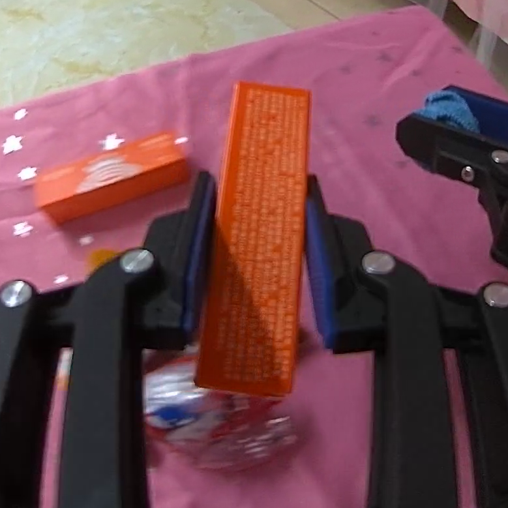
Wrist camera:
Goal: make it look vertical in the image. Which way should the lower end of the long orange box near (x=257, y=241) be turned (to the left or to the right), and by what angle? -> Turn it 6° right.
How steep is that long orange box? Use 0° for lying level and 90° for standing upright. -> 6°.
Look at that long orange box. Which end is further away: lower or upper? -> Upper.
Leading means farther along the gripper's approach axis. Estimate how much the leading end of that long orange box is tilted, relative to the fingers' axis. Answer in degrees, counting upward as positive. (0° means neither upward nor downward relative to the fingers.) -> 39
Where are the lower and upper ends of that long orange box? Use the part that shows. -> (x=240, y=396) and (x=272, y=84)
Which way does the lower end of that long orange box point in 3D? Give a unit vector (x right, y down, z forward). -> x=-0.10, y=0.97, z=-0.22
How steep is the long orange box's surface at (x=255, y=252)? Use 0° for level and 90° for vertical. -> 8°.
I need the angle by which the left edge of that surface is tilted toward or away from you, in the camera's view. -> 4° toward.
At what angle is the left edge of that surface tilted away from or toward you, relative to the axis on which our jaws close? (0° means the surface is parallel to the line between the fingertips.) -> 3° toward.
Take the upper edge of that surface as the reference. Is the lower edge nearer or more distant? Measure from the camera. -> Nearer.
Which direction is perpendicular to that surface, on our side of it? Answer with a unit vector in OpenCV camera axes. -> x=0.06, y=-0.22, z=-0.97
